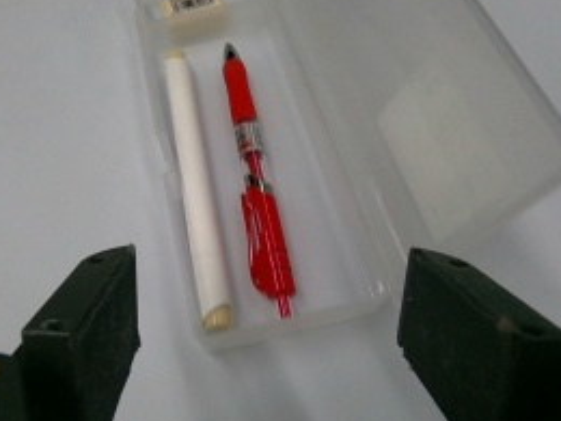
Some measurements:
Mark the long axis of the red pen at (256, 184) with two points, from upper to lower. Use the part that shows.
(232, 43) and (279, 318)

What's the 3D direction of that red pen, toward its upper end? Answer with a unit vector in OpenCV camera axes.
x=-0.17, y=-0.88, z=0.45

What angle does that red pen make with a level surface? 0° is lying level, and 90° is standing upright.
3°

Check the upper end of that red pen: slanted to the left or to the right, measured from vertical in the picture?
Left

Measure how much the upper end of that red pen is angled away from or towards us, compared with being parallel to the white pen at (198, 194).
Towards by 1°

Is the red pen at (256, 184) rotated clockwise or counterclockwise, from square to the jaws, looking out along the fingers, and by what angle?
CCW by 9°

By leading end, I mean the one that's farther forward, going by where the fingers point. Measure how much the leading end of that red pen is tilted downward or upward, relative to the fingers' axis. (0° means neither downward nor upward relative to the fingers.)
Up by 48°

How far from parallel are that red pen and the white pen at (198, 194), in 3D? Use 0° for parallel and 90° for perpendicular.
3°

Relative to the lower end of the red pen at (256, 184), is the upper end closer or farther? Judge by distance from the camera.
Farther

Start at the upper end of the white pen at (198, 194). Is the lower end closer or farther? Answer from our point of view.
Closer

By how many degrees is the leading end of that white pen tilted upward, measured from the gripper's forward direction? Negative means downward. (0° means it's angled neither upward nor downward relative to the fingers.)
46

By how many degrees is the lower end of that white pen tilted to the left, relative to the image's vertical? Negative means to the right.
-9

